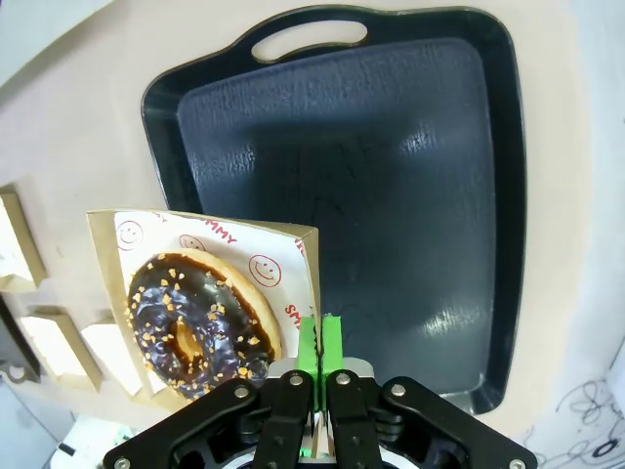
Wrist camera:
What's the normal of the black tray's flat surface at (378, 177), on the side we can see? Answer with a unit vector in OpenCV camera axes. (-0.17, 0.39, -0.90)
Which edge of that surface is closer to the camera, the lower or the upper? Upper
